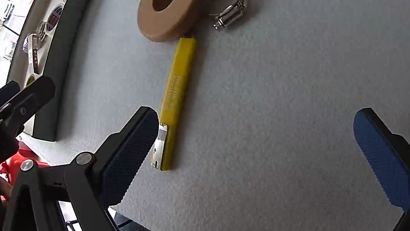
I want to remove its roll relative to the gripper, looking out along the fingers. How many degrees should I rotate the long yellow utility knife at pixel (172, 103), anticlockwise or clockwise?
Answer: turn it 11° anticlockwise
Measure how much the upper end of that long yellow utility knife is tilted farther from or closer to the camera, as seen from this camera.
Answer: 4° farther
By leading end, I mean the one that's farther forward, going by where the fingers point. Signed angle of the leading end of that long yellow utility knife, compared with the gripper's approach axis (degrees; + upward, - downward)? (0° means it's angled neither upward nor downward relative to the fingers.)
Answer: 52
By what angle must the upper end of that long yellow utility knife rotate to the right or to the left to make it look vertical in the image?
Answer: turn it 12° left
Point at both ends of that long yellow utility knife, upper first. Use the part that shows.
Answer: (189, 37) and (160, 170)
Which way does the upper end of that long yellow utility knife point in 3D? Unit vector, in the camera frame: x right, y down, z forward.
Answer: [0.20, -0.98, 0.04]
